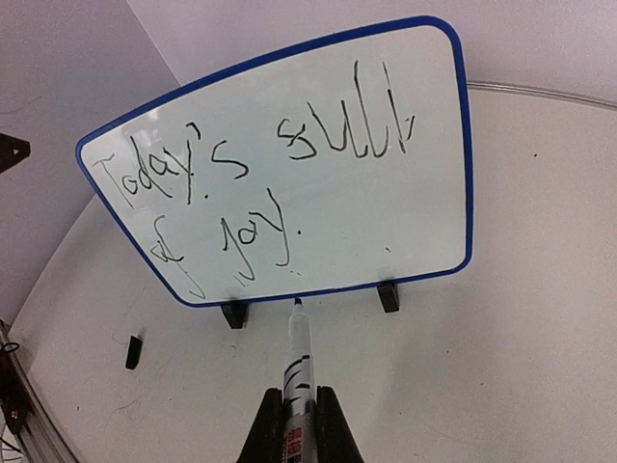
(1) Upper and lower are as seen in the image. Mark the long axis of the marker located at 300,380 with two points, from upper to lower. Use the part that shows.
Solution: 300,298 and 299,462
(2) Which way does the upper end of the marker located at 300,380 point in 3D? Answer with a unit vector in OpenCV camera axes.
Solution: x=-0.02, y=-0.29, z=0.96
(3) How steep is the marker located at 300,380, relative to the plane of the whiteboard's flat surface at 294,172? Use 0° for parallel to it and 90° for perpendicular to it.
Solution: 65 degrees
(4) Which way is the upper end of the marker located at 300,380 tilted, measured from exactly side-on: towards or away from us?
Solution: Away
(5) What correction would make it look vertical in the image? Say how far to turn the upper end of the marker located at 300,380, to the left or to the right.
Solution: 0 degrees
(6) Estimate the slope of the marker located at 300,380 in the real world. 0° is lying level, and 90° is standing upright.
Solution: 33 degrees
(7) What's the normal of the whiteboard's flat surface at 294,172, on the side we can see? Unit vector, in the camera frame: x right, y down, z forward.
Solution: x=-0.09, y=0.65, z=-0.75
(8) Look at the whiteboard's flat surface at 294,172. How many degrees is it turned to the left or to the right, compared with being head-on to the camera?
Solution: Left by 8 degrees
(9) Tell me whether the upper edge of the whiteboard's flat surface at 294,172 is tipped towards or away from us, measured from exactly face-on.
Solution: Towards
